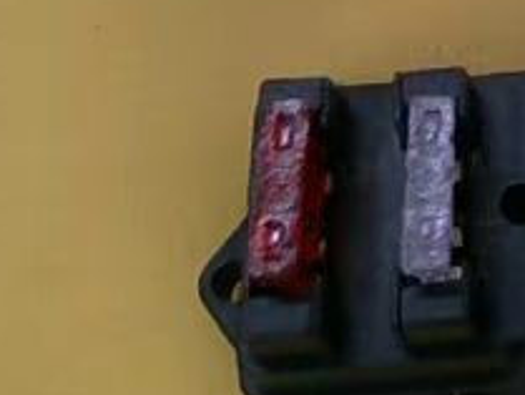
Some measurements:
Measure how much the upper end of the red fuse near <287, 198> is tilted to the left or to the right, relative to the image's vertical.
1 degree left.

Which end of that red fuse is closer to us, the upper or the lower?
Lower.

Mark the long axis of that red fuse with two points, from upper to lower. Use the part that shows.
<285, 99> and <289, 299>

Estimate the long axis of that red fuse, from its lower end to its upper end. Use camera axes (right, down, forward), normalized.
x=-0.02, y=-0.90, z=0.44

